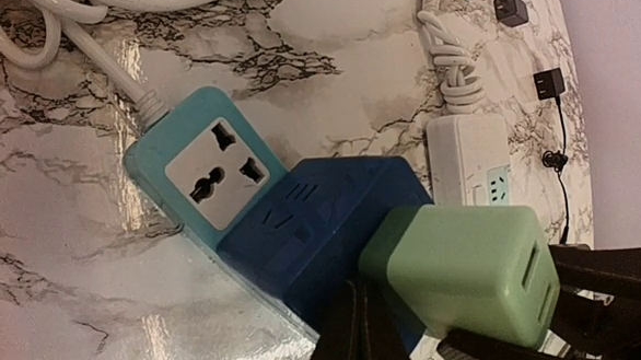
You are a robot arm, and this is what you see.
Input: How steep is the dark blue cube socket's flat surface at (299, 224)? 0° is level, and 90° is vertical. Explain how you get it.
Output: Normal (right, down, forward): [-0.53, -0.70, -0.48]
Up: [0.57, -0.02, -0.82]
Result: 84°
